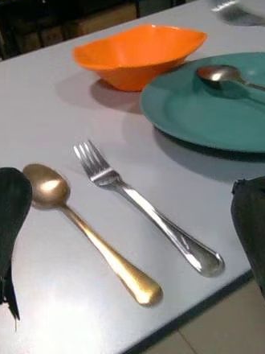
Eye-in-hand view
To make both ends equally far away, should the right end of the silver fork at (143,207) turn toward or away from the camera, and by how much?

turn it away from the camera by 39°

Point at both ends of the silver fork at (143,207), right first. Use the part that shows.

(220,273) and (74,146)

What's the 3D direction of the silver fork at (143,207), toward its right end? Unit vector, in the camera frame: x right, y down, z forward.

[0.60, 0.47, -0.65]

